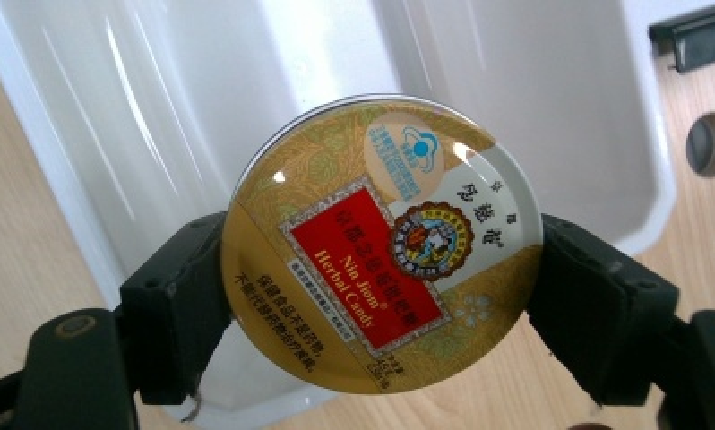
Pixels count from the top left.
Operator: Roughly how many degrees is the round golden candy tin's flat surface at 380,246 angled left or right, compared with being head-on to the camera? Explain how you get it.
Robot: Normal (right, down, forward): x=0.08, y=0.28, z=-0.96
Result: right by 8 deg
